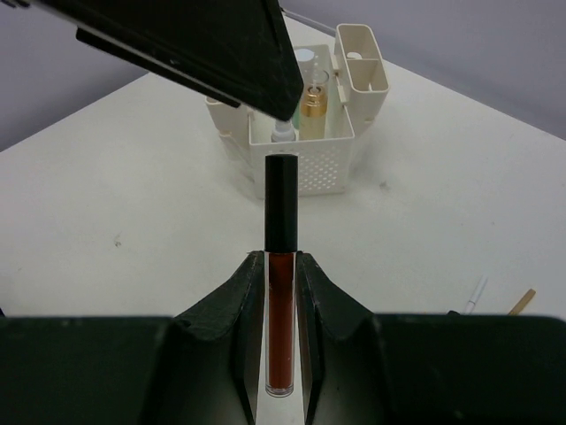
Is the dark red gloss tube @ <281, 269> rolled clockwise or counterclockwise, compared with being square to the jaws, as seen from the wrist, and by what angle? 1 deg clockwise
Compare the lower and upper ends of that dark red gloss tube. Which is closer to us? upper
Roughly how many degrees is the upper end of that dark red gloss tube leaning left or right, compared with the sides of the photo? 0 deg
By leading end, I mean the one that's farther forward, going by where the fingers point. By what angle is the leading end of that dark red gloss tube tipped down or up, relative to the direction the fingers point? 51 deg up
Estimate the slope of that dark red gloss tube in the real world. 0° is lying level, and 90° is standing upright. 45 deg
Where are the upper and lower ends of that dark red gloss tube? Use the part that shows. <281, 154> and <281, 396>
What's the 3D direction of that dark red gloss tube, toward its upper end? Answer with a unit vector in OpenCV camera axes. [0.00, -0.99, -0.17]
